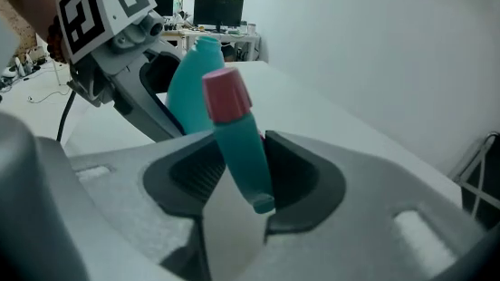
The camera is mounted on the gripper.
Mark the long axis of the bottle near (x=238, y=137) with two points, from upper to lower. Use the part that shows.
(x=217, y=69) and (x=266, y=212)
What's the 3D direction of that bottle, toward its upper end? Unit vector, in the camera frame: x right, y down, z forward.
[-0.26, -0.80, -0.54]
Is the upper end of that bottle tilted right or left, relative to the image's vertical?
left
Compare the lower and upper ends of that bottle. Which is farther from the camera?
lower
